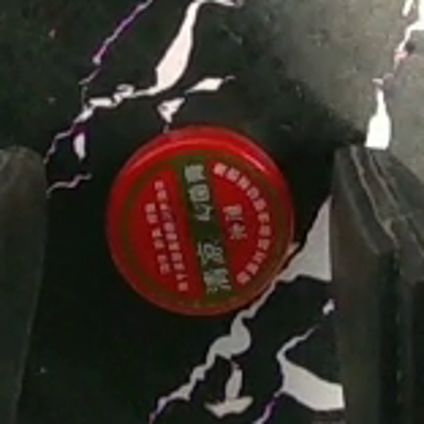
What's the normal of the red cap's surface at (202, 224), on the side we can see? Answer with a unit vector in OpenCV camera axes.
(-0.02, 0.32, -0.95)
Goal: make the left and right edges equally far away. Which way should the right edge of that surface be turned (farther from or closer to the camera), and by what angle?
Turn it 1 deg farther from the camera
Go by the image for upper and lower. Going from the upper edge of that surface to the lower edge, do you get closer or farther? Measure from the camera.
Farther
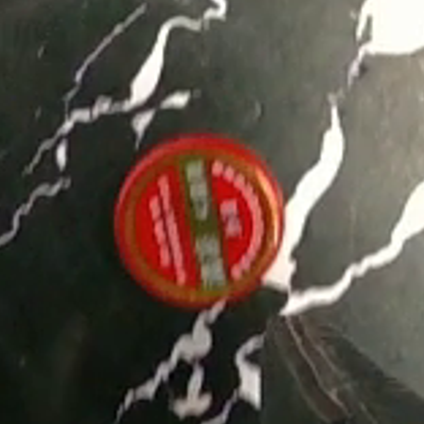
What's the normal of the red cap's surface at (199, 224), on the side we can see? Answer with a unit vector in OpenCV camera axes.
(-0.04, 0.12, -0.99)
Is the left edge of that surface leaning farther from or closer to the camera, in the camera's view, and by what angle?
3 deg farther
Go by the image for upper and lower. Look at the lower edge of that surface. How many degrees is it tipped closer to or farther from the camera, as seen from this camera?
8 deg farther
